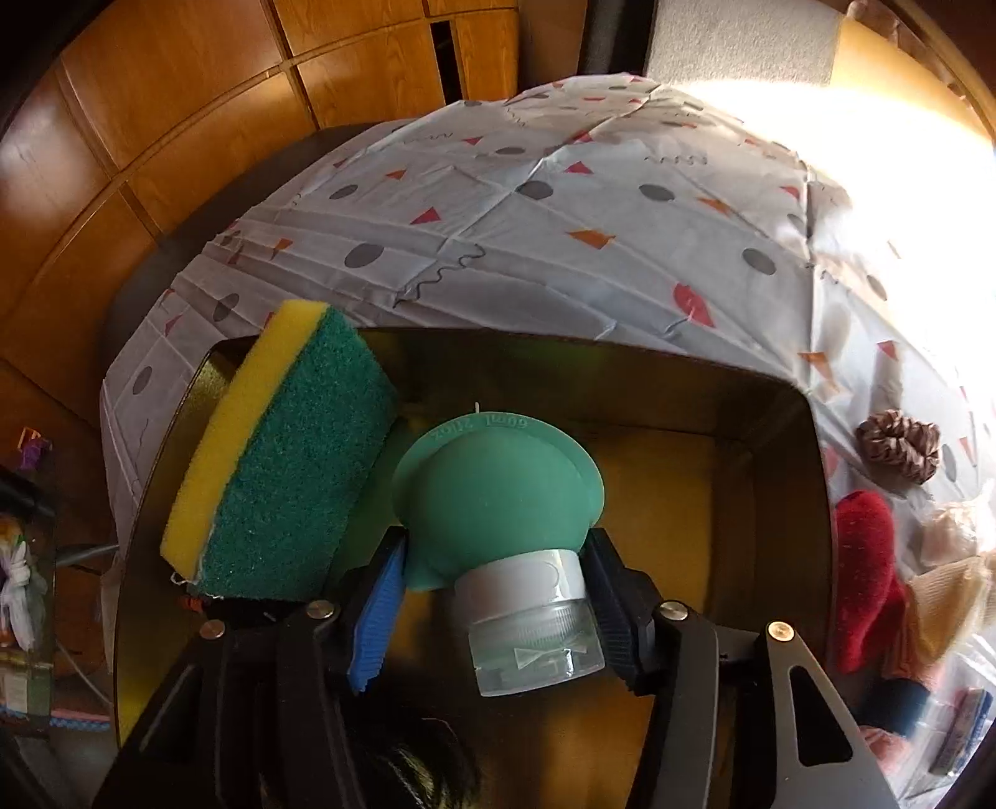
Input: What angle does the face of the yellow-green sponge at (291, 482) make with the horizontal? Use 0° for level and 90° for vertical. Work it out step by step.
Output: Normal (right, down, forward): (0.92, 0.25, -0.31)
Up: (-0.12, -0.49, -0.86)
Result: 88 deg
